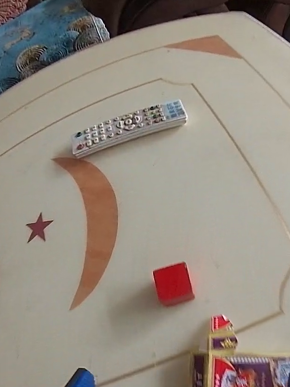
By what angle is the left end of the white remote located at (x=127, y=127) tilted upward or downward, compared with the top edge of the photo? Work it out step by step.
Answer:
Ends: left (x=71, y=150); right (x=185, y=110)
Result: 20 degrees downward
